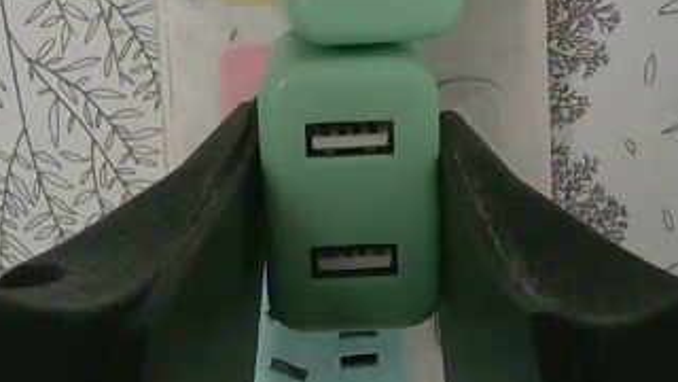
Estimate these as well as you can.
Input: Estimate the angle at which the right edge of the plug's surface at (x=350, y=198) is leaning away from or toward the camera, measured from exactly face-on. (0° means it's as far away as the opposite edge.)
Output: 4° away from the camera
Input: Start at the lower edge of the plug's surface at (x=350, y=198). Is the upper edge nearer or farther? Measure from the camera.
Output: Nearer
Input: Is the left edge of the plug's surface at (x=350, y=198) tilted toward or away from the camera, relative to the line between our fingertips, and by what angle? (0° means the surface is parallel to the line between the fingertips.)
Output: 5° toward the camera
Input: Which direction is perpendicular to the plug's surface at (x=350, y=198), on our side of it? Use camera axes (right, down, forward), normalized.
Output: (0.06, 0.28, -0.96)
